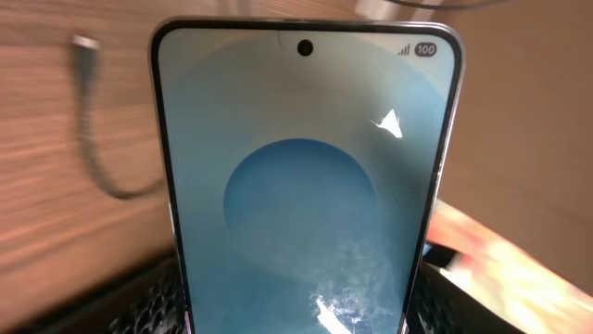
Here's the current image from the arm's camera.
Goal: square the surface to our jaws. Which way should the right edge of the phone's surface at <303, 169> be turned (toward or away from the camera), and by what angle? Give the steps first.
Normal (right, down, forward): x=-0.02, y=0.33, z=-0.94
Line between the fingertips: x=1.00, y=0.01, z=0.00
Result: turn it away from the camera by 1°
